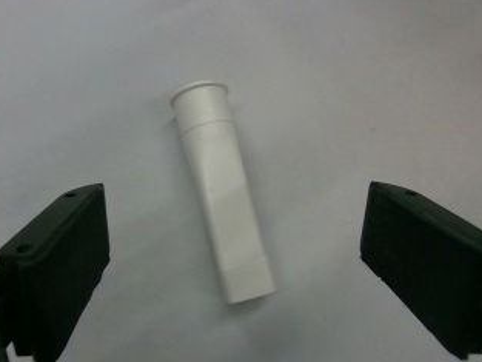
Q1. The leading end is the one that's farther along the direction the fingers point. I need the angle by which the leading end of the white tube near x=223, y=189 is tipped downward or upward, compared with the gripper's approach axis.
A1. 61° up.

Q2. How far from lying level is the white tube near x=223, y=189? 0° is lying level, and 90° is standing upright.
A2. 2°.

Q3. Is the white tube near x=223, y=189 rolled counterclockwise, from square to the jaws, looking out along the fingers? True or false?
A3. True.

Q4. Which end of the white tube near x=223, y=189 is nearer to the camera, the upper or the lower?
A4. Lower.

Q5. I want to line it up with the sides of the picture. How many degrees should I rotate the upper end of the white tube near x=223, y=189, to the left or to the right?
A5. Turn it 15° right.

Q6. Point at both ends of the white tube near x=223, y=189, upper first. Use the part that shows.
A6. x=195, y=82 and x=251, y=298

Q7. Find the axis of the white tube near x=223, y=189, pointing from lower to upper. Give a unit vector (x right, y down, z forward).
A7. x=-0.26, y=-0.95, z=0.16

